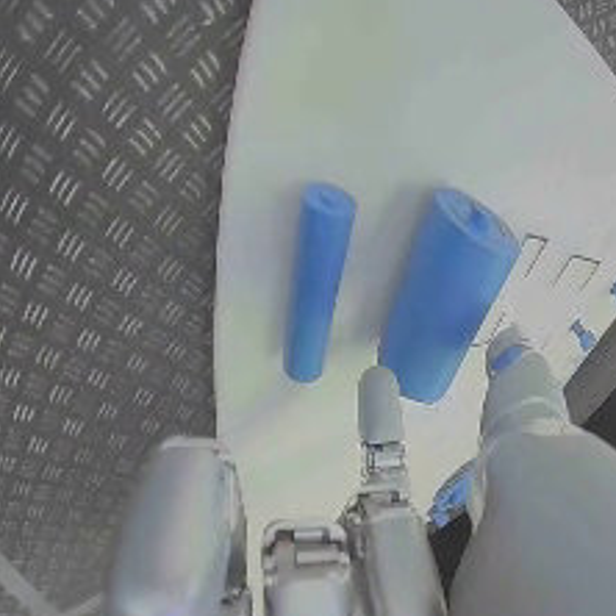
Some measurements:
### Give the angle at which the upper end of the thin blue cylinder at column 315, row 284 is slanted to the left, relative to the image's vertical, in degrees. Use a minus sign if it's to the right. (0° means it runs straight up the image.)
-8

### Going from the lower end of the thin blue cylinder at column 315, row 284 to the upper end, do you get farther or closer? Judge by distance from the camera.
Closer

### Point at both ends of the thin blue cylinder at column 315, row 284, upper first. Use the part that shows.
column 331, row 185 and column 303, row 382

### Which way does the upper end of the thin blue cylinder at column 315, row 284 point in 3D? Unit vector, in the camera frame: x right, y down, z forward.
[0.11, -0.80, -0.59]

